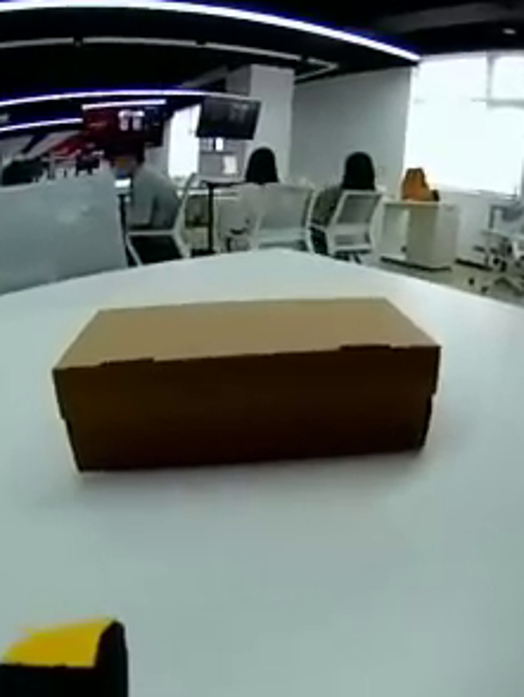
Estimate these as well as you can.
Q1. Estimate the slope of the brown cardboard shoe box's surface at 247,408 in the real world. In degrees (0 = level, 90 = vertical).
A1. 89 degrees

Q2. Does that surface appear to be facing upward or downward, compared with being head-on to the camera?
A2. down

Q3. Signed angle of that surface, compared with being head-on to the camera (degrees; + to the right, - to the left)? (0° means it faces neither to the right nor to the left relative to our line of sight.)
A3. 3

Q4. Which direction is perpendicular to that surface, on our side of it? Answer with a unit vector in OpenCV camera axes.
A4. (0.06, 0.36, -0.93)

